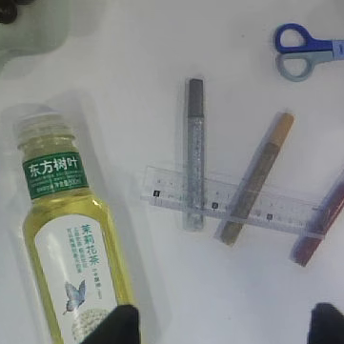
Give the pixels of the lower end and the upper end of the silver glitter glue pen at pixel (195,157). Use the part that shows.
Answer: (194,231) and (196,79)
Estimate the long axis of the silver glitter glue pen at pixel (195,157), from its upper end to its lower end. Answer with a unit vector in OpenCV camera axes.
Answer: x=-0.02, y=0.99, z=-0.15
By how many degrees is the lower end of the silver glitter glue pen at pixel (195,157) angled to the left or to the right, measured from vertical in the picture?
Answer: 1° left
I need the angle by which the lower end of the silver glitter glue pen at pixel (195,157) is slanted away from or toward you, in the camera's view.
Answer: 11° toward
